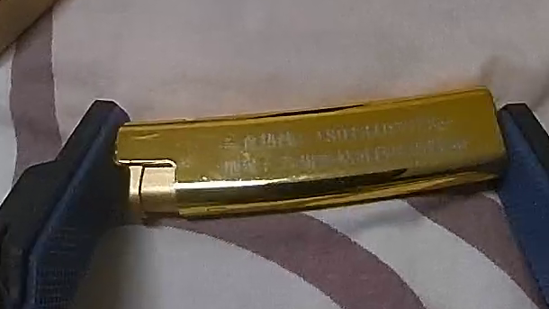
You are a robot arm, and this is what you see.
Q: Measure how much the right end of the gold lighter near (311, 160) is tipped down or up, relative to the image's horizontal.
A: up by 7 deg
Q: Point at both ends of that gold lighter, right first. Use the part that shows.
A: (504, 127) and (116, 176)
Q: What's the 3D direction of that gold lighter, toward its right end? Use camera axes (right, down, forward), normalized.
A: x=0.99, y=-0.12, z=-0.05
